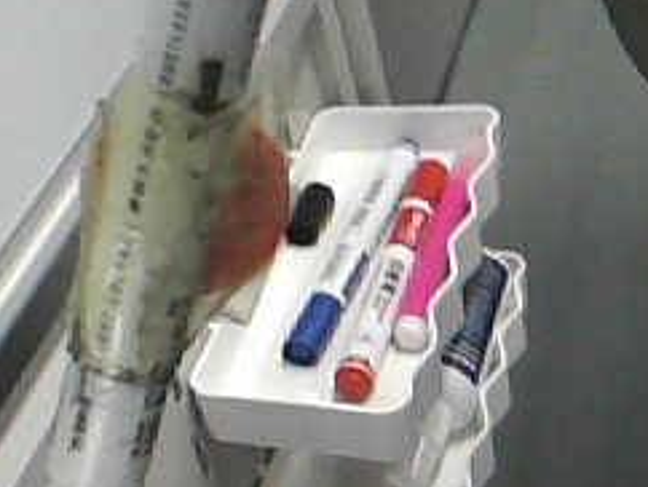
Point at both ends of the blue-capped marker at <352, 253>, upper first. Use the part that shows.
<410, 140> and <295, 365>

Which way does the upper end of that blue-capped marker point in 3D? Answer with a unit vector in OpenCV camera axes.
x=0.32, y=-0.61, z=0.73

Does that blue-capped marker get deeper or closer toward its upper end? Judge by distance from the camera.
deeper

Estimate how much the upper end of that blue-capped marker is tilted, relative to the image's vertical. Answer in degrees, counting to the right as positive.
27

